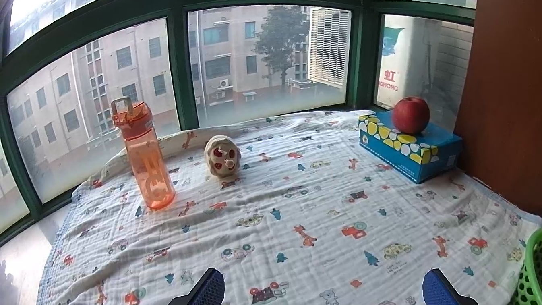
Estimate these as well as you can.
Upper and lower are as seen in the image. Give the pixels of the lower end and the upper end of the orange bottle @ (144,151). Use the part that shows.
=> (163,208) and (130,93)
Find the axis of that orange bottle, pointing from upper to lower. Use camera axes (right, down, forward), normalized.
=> (0.07, 0.90, 0.43)
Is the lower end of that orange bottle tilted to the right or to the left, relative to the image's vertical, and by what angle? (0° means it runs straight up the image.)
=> Right by 16 degrees.
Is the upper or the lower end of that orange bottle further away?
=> Lower.
